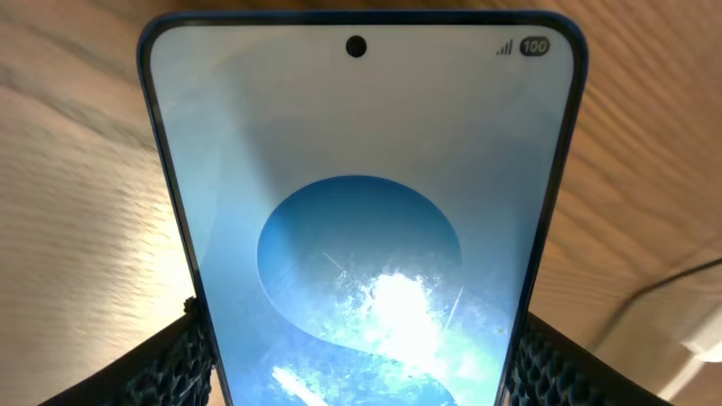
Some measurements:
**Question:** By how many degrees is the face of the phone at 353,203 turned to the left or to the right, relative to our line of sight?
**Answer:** 4 degrees left

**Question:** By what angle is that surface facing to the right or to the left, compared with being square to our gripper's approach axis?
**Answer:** 2 degrees left

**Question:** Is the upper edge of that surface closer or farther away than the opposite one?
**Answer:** Closer

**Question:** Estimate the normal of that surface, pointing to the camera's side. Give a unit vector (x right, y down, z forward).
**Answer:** [-0.04, 0.42, -0.91]

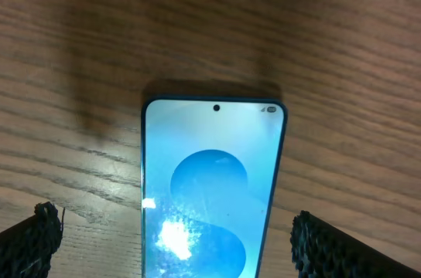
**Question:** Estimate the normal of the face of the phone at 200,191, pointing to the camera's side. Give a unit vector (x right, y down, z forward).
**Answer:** [0.16, 0.32, -0.93]

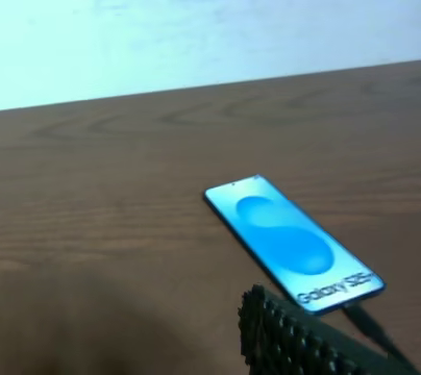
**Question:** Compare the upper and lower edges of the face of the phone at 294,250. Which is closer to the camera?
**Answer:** Lower

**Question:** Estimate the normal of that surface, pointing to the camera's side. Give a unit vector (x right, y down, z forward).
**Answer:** [0.11, -0.77, -0.63]

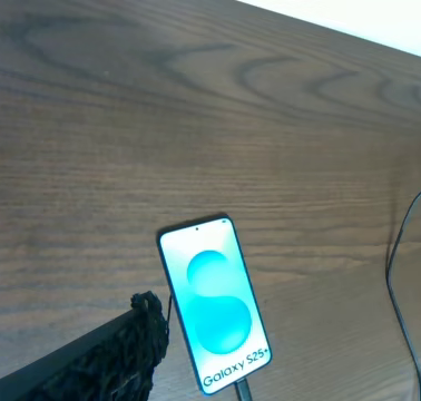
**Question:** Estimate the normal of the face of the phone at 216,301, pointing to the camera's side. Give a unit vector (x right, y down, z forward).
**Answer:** [0.29, -0.20, -0.94]

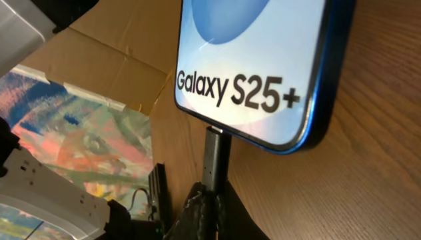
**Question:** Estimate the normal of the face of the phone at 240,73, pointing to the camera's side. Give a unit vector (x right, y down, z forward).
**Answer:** [-0.80, -0.04, -0.60]

